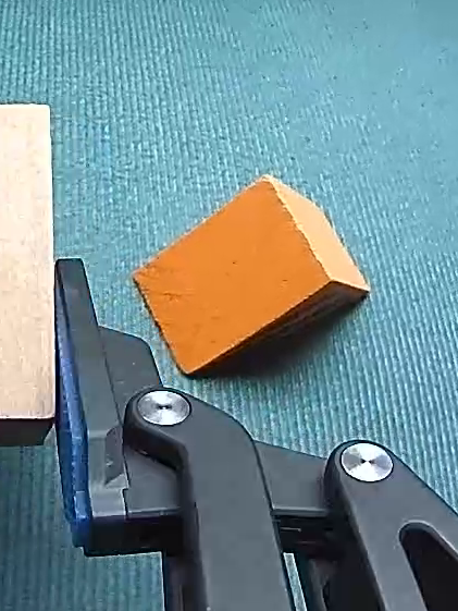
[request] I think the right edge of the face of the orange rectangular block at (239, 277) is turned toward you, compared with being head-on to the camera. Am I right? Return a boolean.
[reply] True
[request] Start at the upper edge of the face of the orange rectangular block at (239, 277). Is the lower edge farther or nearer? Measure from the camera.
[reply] Nearer
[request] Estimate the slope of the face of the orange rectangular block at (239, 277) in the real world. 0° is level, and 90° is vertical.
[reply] 45°
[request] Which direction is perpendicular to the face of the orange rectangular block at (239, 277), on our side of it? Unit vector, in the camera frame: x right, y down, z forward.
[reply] x=-0.41, y=-0.11, z=-0.91
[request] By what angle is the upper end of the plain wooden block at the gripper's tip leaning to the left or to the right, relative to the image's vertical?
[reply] 2° to the right
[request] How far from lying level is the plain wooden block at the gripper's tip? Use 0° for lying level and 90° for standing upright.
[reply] 1°
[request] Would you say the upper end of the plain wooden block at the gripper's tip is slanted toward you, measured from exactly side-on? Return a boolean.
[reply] False
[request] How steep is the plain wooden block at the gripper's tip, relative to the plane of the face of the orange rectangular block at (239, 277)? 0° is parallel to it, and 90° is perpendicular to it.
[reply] 11°
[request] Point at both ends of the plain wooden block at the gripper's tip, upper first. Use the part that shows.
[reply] (14, 104) and (4, 445)
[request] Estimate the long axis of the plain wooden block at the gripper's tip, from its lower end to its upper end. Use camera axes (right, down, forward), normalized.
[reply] x=-0.15, y=-0.91, z=0.40
